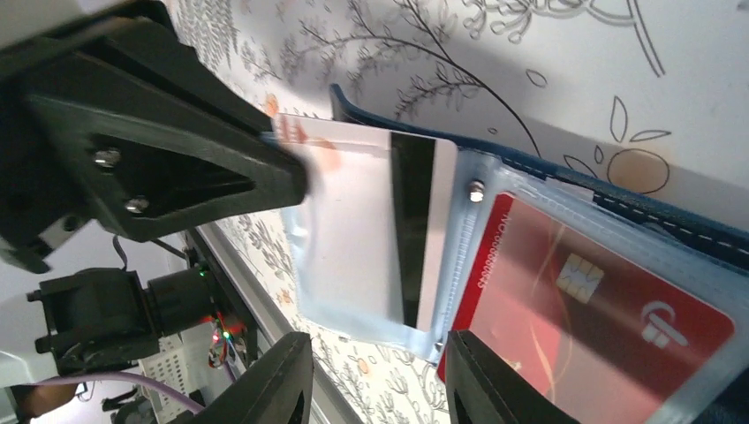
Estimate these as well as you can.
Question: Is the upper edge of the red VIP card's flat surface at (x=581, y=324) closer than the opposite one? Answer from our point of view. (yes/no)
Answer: yes

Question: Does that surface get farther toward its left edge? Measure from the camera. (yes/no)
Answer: yes

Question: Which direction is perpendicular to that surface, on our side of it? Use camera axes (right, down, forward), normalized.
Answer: (-0.74, 0.25, -0.63)

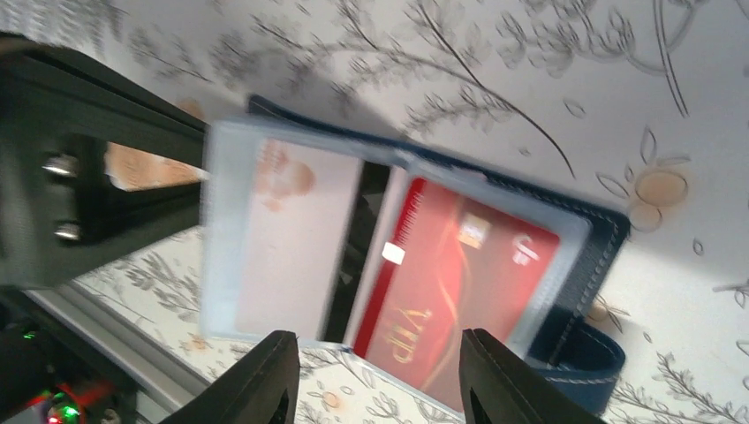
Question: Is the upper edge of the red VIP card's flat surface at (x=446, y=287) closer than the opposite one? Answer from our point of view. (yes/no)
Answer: yes

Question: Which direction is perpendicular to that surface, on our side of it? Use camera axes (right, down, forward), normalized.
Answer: (-0.39, 0.26, -0.88)

